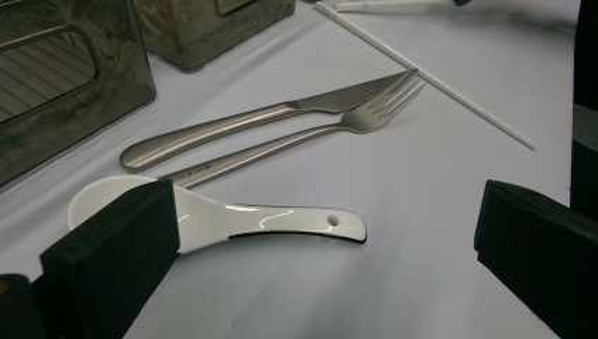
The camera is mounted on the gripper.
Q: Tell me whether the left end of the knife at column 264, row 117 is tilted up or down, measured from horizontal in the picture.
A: Down
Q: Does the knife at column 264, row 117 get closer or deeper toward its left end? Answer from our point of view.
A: Closer
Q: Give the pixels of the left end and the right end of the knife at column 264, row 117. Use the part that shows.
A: column 118, row 155 and column 404, row 81
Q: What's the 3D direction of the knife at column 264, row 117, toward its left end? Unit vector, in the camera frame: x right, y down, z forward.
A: x=-0.88, y=0.30, z=-0.37
